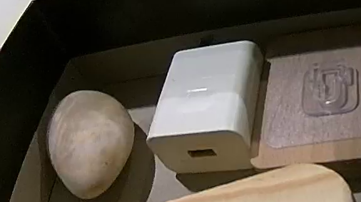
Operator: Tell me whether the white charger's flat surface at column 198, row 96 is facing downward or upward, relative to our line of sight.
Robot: up
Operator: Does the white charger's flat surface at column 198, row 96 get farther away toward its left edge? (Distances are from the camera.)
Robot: yes
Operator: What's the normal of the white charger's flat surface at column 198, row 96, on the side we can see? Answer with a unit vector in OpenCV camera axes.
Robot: (-0.44, -0.63, -0.64)
